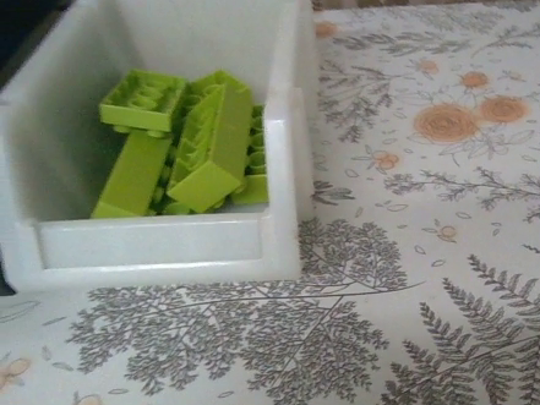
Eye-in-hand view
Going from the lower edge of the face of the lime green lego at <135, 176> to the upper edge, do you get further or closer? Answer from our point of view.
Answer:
further
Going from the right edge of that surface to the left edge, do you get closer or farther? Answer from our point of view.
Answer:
closer
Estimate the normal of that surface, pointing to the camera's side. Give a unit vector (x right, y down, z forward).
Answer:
(0.33, -0.60, -0.72)
